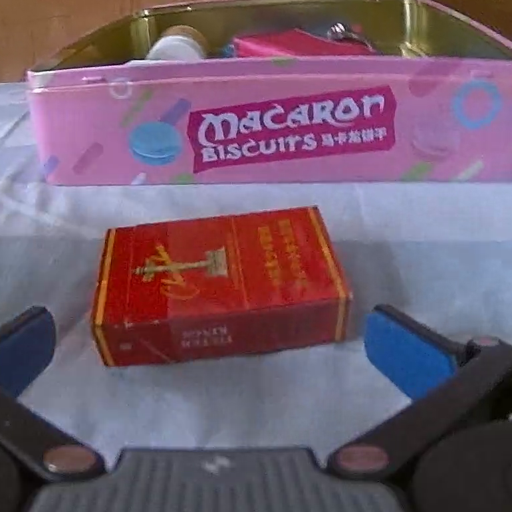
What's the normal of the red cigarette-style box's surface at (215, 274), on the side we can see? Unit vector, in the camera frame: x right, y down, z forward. (-0.02, -0.75, -0.66)
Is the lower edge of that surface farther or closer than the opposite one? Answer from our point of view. closer
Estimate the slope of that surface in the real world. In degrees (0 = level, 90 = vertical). 4 degrees
